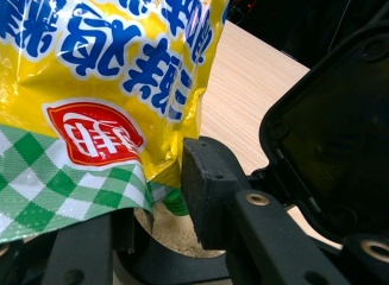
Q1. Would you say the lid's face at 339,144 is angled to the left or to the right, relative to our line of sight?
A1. left

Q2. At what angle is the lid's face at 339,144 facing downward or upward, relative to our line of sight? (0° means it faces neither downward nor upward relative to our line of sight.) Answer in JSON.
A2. {"direction": "up", "degrees": 7}

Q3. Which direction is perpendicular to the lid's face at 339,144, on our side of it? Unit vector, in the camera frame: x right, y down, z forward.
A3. [-0.77, -0.12, -0.63]

